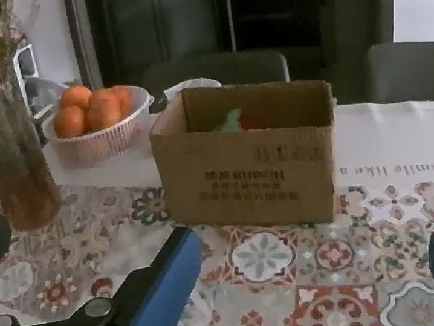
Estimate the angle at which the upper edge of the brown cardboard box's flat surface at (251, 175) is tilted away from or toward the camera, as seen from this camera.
38° toward
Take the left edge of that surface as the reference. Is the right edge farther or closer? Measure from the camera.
closer
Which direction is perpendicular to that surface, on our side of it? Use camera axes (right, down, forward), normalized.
x=-0.22, y=0.58, z=-0.78
